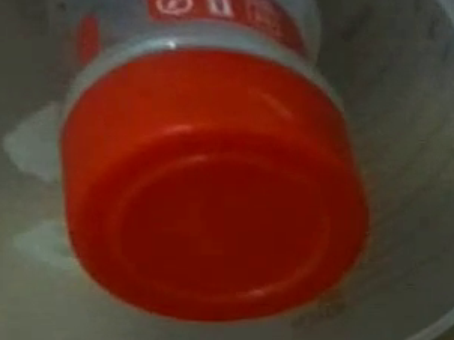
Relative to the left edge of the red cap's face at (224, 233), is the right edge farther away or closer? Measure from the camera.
farther away

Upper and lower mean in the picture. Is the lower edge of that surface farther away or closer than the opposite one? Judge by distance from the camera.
farther away

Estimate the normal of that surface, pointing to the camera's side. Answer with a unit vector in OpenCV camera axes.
x=0.11, y=0.63, z=-0.77

